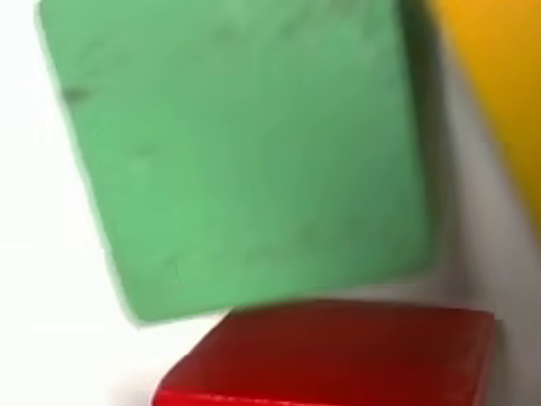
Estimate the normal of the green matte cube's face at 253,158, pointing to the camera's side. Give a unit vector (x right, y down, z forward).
x=-0.22, y=0.19, z=-0.96
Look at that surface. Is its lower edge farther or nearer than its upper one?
farther
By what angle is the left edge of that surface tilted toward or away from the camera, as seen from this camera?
14° away from the camera
